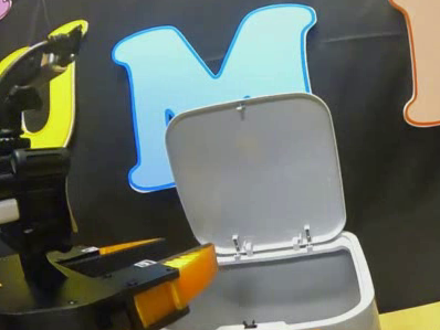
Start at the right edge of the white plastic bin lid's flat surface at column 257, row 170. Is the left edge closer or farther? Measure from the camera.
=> Farther.
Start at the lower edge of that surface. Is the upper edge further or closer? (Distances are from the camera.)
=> Closer.
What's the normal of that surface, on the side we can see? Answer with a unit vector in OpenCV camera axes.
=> x=-0.25, y=0.27, z=-0.93
